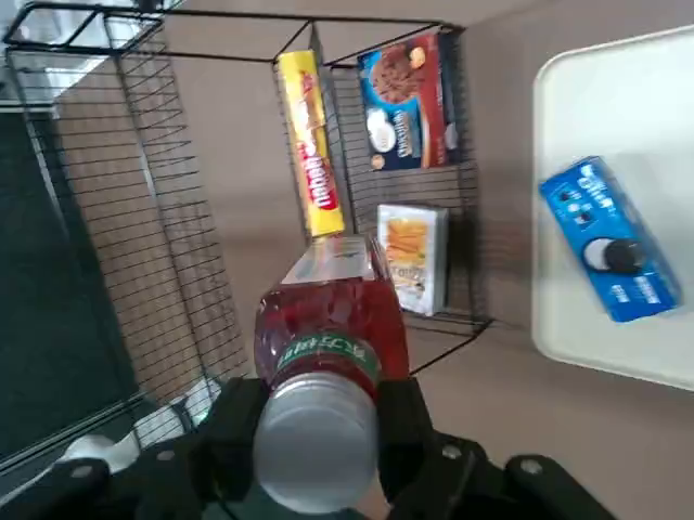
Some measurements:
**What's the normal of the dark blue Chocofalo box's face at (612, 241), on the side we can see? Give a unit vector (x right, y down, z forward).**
x=-0.65, y=0.28, z=-0.71

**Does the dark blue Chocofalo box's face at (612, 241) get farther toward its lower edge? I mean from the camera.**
Yep.

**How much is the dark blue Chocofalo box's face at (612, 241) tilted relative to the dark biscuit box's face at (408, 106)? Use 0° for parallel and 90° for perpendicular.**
1 degree.

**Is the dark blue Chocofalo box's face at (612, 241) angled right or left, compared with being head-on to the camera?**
Left.

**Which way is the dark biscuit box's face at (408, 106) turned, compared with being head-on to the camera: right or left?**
Left.

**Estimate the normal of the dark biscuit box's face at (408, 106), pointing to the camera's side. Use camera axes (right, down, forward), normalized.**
x=-0.63, y=0.29, z=-0.72

